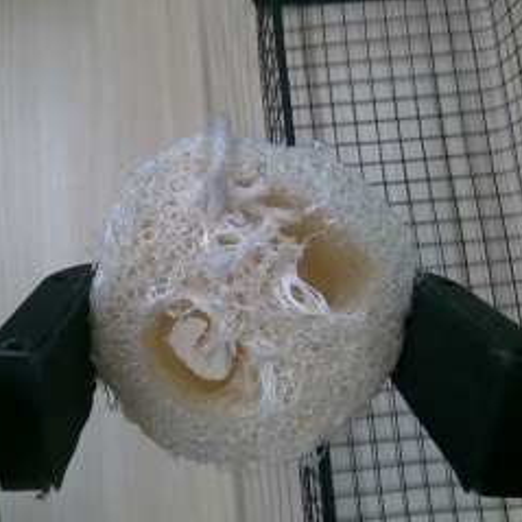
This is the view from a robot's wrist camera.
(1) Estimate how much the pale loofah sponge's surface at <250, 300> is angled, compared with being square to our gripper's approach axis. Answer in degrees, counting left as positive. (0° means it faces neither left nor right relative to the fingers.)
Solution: -1
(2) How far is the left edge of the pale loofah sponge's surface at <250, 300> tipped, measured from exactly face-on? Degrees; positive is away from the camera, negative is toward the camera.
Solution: -8
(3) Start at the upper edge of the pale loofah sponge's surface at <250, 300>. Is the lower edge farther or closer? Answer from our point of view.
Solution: Farther
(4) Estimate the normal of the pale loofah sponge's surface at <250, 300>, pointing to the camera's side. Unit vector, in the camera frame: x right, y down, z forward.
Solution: [0.15, 0.08, -0.98]
